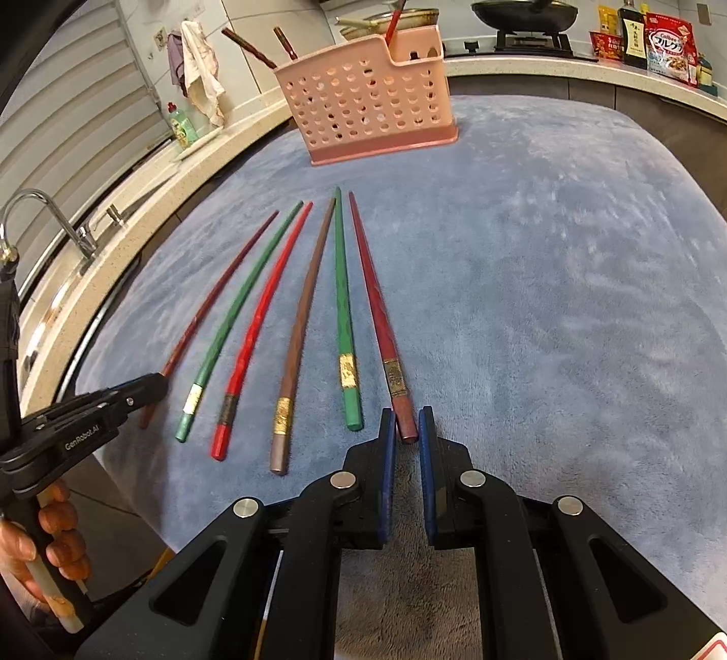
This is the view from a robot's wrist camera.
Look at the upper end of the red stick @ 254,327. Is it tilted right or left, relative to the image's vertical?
Right
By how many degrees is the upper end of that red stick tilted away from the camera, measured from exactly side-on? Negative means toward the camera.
37
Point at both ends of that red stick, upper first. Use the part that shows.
311,202 and 216,459
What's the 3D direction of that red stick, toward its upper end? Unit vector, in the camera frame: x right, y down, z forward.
(0.13, -0.81, 0.57)
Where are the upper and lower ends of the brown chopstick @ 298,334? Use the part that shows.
334,197 and 276,474
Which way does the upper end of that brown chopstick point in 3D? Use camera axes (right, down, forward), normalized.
(0.05, -0.80, 0.60)
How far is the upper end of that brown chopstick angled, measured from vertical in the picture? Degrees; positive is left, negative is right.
-12
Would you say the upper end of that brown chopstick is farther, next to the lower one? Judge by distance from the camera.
Yes
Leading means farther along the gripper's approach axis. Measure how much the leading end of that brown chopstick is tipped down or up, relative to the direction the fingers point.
Up by 40°
